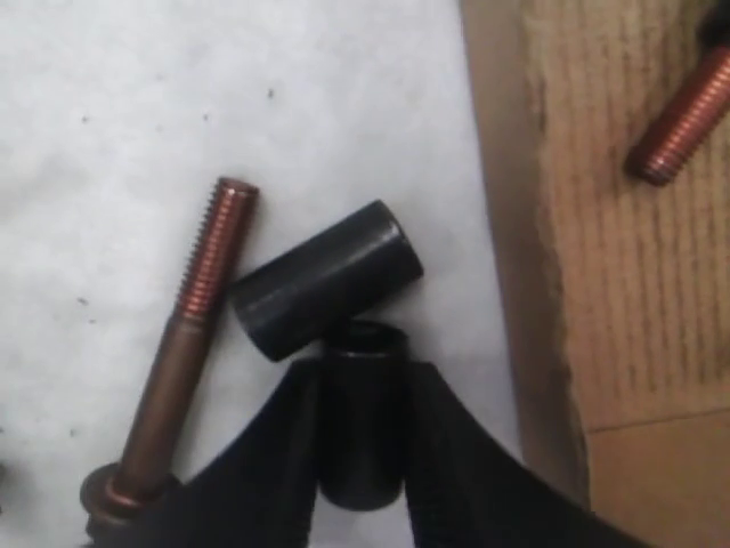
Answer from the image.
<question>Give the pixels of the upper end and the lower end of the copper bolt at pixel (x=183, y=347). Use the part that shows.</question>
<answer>(x=237, y=180) and (x=119, y=543)</answer>
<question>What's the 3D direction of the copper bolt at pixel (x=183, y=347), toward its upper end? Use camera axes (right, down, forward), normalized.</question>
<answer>(0.34, -0.92, -0.20)</answer>
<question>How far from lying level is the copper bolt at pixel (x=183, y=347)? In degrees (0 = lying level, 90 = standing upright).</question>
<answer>1°</answer>
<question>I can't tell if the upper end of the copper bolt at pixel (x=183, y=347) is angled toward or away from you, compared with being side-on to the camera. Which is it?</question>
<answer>toward</answer>
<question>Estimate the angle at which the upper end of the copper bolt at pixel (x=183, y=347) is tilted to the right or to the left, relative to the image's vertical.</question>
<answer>right by 18°</answer>
